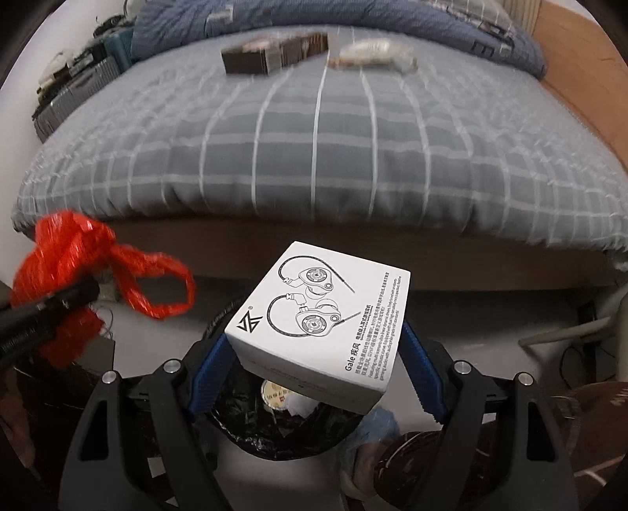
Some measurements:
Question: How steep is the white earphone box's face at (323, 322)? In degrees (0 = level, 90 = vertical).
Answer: 20°.

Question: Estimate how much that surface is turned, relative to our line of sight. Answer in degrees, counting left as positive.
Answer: -4

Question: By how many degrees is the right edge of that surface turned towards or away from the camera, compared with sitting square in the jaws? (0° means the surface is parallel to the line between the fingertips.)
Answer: 2° away from the camera.

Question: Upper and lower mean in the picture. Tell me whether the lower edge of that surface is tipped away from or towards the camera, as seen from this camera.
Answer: Towards the camera.

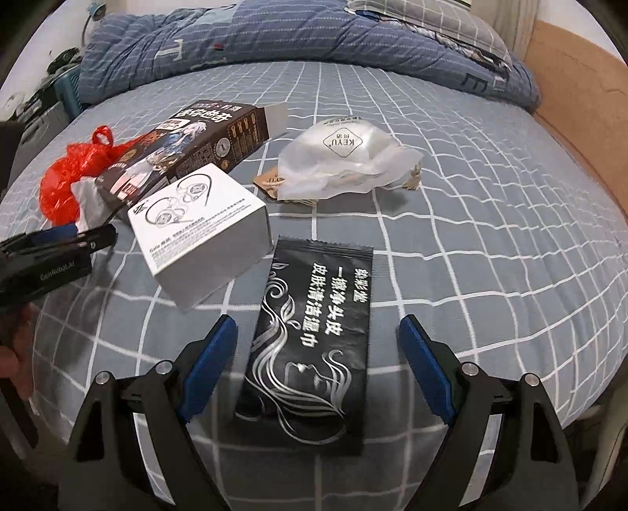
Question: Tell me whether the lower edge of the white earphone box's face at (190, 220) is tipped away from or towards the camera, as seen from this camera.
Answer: Towards the camera.

